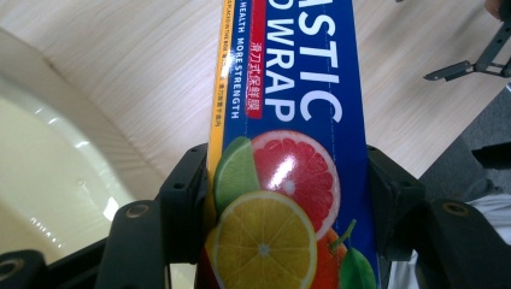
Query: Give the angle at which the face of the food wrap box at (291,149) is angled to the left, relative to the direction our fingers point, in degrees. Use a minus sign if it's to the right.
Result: -6
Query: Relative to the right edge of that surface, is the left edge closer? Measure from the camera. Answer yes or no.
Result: Yes
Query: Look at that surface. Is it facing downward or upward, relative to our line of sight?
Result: Up
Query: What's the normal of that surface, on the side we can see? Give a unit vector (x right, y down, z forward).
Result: (0.09, -0.34, -0.94)
